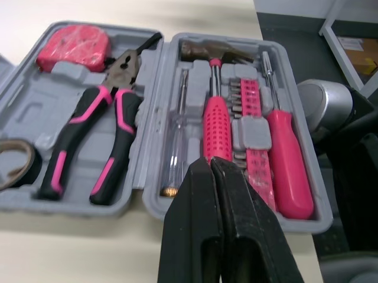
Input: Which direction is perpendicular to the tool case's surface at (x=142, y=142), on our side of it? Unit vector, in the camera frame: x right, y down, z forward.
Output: [-0.03, -0.58, -0.82]
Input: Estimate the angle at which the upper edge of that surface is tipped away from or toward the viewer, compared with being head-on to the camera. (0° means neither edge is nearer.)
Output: Away by 36°
